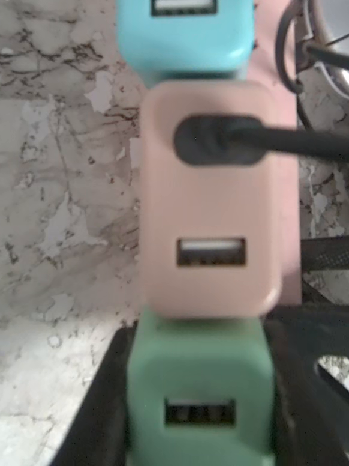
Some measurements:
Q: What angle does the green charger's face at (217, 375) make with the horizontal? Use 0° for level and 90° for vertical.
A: 28°
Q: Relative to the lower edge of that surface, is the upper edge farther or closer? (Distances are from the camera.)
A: closer
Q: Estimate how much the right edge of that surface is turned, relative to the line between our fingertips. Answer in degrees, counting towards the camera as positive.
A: 0
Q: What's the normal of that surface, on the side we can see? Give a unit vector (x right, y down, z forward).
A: x=-0.04, y=0.27, z=-0.96
